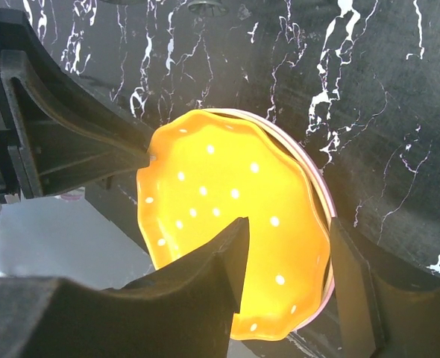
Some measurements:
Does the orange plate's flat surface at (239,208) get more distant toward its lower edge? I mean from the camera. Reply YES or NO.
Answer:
YES
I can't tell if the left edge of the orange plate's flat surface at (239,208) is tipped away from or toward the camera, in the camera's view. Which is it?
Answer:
away from the camera
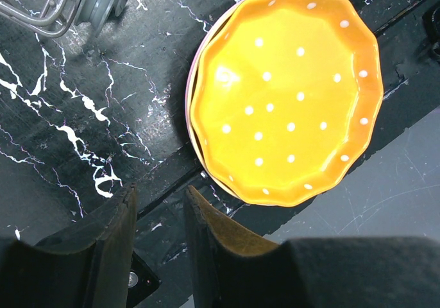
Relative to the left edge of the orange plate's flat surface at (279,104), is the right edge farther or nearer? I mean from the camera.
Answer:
farther
